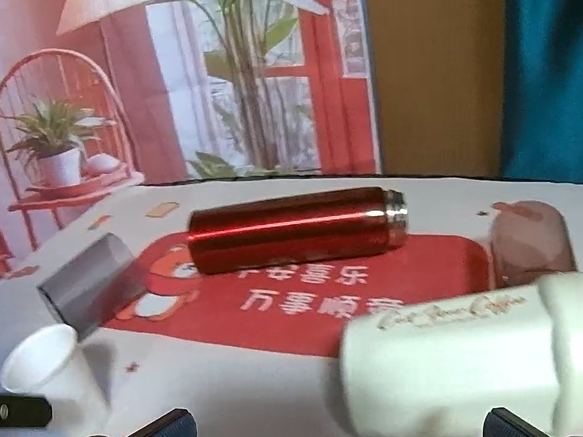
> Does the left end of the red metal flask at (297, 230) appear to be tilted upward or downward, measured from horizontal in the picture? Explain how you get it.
Ends: left (188, 248); right (407, 216)
Result: down
